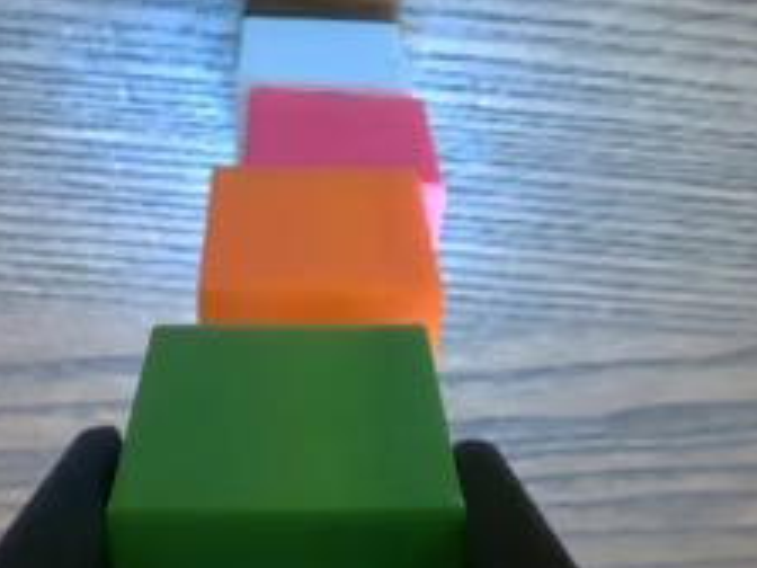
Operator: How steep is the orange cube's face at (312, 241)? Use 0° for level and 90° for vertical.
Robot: 83 degrees
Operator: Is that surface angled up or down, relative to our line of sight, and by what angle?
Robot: up by 52 degrees
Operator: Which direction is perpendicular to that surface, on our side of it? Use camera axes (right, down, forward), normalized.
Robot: x=0.02, y=-0.77, z=-0.64
